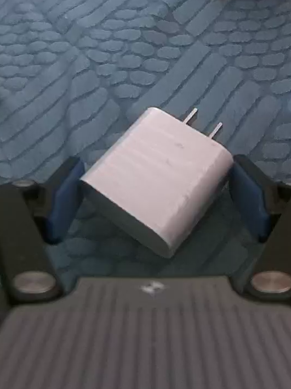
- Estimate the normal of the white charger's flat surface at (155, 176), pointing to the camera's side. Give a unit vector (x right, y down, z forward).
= (-0.03, -0.44, -0.90)
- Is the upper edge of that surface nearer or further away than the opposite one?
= further away
